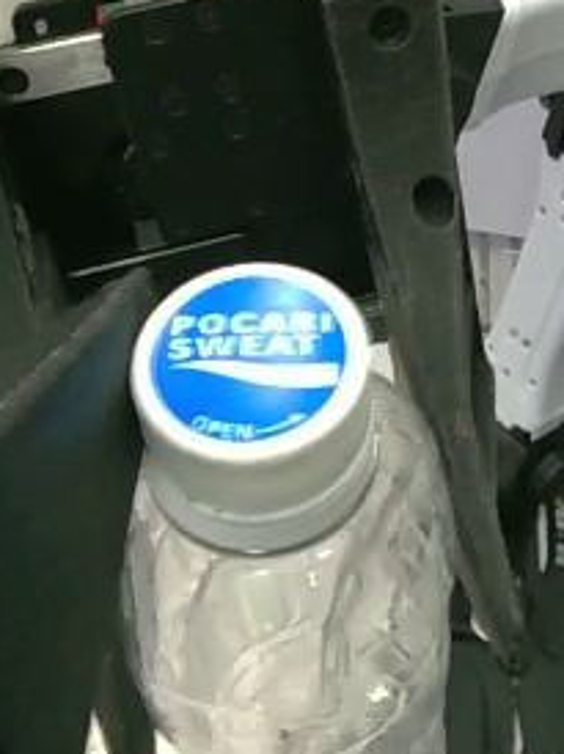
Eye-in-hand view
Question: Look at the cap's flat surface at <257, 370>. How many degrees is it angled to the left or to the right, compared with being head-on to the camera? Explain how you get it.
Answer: Normal (right, down, forward): (-0.08, -0.47, -0.88)
Result: 6° left.

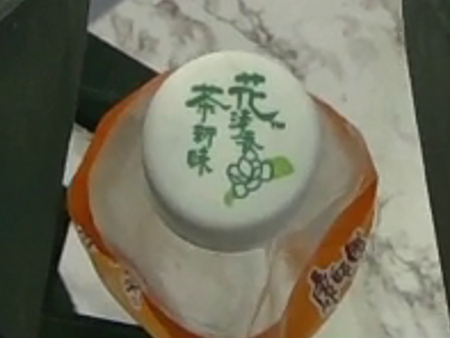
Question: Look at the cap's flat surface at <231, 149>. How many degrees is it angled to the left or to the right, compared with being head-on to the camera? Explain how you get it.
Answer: Normal (right, down, forward): (-0.09, -0.20, -0.98)
Result: 5° left.

